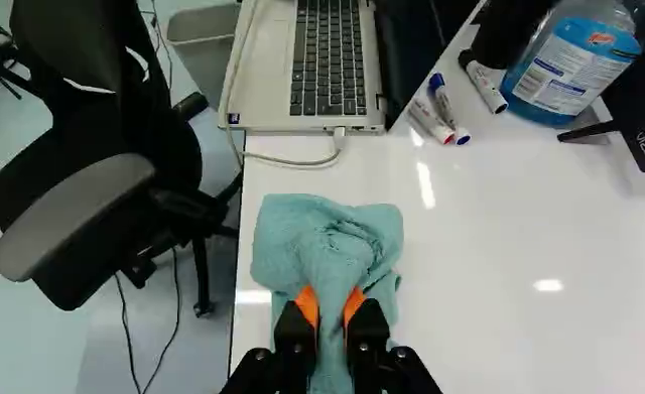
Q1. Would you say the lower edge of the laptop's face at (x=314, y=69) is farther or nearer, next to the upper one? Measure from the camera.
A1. nearer

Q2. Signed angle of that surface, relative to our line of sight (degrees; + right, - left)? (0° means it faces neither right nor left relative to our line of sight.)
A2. -5

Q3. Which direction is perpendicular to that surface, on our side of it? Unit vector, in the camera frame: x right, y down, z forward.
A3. (-0.03, -0.52, -0.85)

